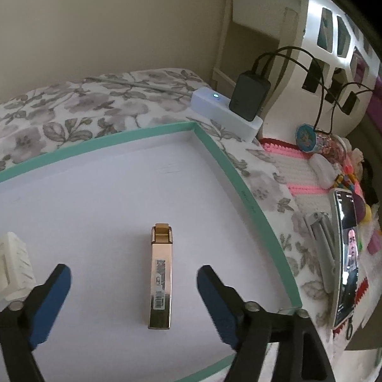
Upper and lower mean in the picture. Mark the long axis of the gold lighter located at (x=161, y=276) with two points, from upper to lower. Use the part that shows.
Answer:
(x=161, y=223) and (x=158, y=329)
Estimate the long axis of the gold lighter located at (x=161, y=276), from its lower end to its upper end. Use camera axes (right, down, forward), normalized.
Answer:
[-0.09, -0.83, 0.56]
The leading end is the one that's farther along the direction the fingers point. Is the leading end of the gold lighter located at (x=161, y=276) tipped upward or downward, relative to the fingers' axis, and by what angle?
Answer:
up by 48°
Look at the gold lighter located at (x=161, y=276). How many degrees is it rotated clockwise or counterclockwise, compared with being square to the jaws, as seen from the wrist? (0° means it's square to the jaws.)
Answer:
CW by 5°
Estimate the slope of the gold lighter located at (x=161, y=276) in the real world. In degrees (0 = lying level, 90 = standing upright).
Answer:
0°
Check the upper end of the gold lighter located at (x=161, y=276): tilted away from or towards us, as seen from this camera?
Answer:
away
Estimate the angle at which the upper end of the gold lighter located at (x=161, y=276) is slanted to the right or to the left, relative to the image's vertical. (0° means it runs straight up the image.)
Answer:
right by 2°
